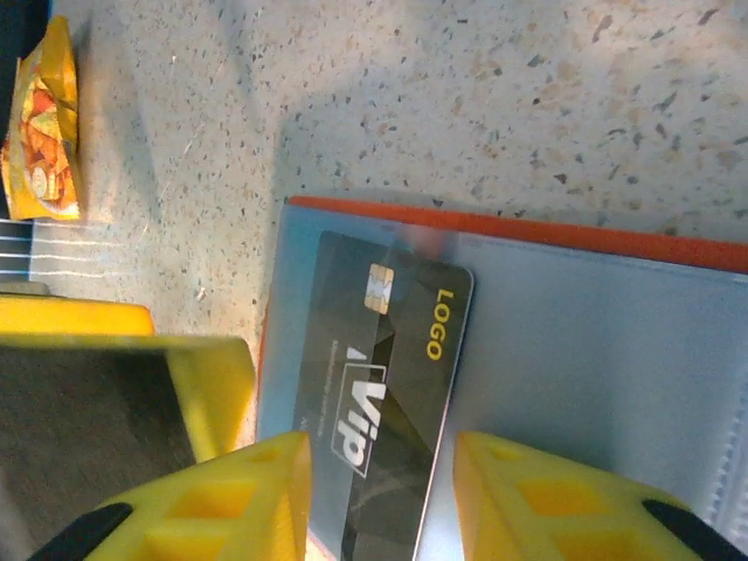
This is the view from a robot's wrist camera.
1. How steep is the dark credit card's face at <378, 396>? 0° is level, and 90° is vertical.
2 degrees
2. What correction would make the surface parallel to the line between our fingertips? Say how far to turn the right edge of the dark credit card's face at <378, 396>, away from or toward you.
Turn it 43 degrees away from me
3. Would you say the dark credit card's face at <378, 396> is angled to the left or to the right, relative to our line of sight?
To the left
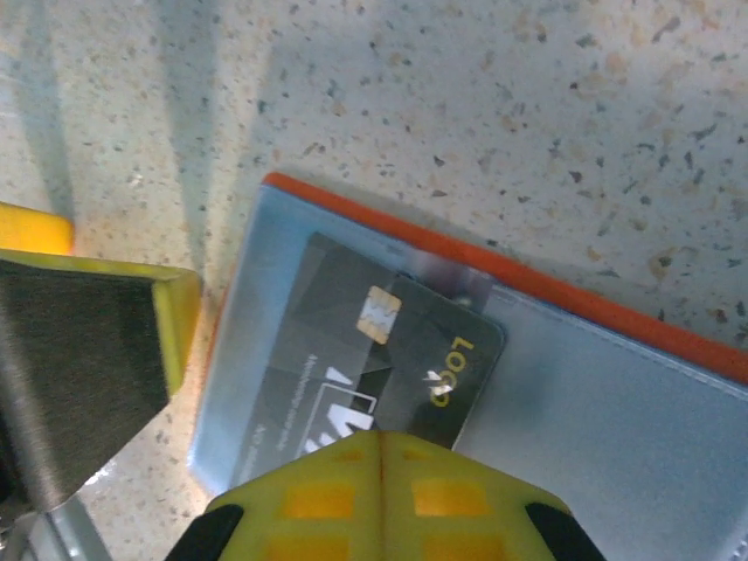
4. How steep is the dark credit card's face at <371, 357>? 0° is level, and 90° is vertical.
2 degrees
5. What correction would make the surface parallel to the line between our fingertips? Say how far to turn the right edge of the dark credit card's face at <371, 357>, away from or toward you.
Turn it 30 degrees away from me
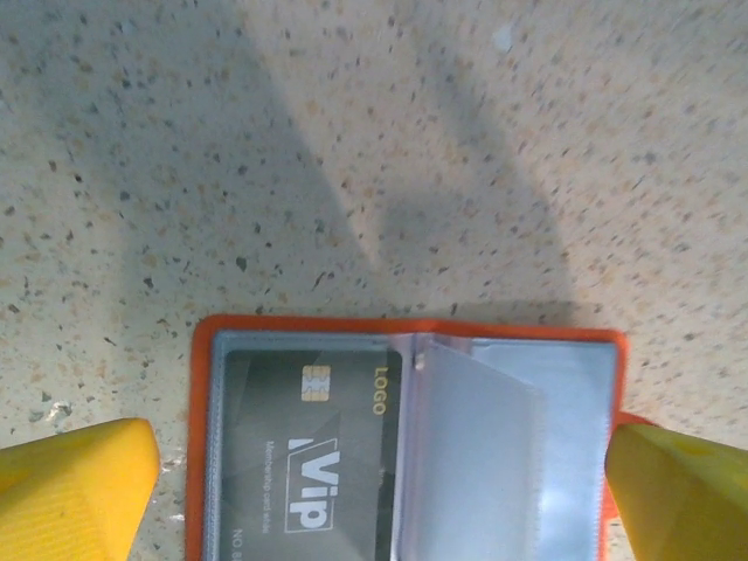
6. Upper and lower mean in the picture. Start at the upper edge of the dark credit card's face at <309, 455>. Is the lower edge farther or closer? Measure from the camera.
Farther
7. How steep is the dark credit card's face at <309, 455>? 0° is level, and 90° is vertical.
4 degrees
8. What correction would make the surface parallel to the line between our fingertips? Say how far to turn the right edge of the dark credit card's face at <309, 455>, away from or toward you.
Turn it 11 degrees toward me
